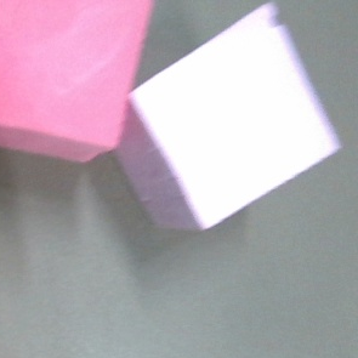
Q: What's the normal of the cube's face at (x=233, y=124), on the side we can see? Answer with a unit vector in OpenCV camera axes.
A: [0.38, -0.06, -0.92]
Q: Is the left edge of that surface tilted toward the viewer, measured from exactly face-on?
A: Yes
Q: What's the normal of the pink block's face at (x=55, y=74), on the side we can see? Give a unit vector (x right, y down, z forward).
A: [0.37, -0.06, -0.93]
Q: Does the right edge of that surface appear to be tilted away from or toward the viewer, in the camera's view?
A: Away from the viewer
